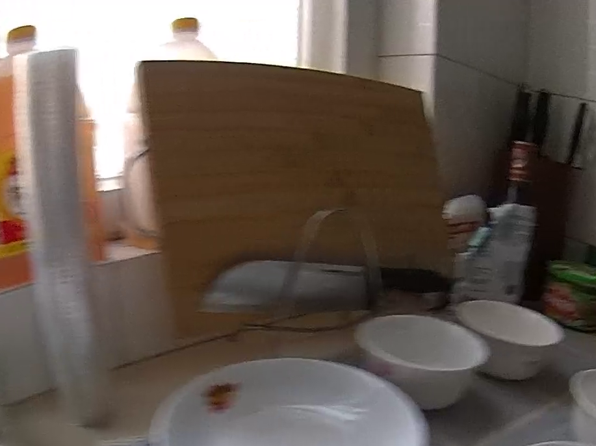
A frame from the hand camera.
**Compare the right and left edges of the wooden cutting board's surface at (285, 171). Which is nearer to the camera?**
left

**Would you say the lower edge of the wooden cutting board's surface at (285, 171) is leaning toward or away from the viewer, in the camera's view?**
toward

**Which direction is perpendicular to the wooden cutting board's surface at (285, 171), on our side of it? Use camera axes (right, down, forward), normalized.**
(0.56, -0.16, -0.81)

